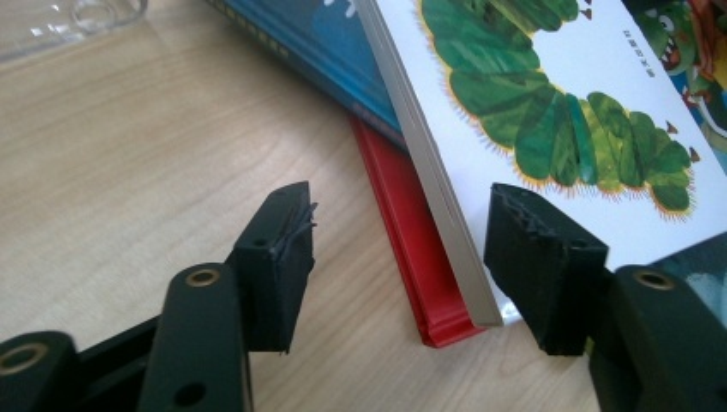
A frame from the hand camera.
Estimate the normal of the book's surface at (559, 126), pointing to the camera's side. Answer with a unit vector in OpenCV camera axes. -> x=0.25, y=-0.31, z=-0.92
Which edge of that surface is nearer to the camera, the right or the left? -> Left.
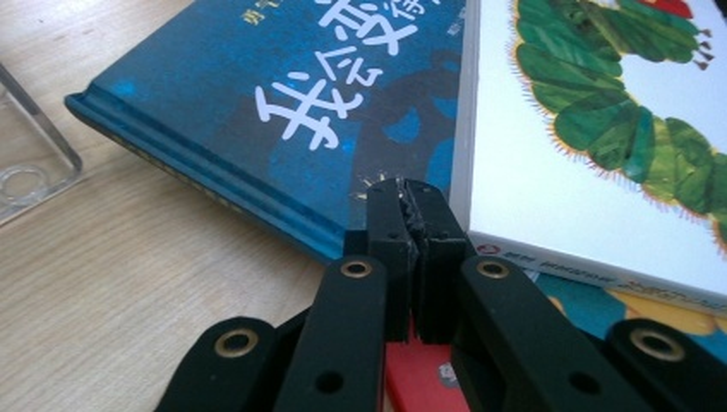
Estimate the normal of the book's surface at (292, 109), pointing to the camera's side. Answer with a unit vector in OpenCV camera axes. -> x=0.18, y=-0.42, z=-0.89
